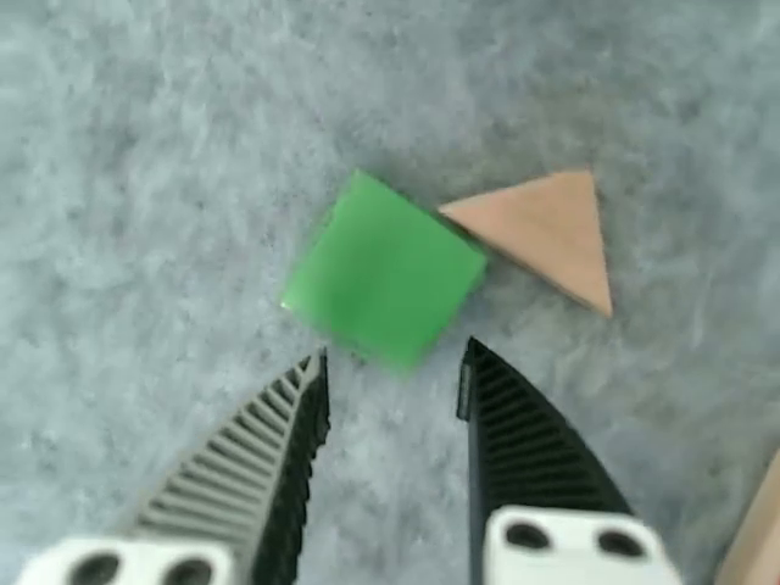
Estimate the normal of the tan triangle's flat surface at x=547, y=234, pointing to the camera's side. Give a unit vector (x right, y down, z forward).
[0.01, 0.24, -0.97]

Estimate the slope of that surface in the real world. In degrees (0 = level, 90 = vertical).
1°

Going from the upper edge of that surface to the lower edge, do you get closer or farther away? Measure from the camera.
farther away

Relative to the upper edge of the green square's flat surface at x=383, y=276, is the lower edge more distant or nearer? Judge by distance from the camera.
more distant

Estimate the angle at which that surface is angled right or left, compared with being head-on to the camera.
1° right

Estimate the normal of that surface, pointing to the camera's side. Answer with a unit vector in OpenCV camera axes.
[0.03, 0.22, -0.98]

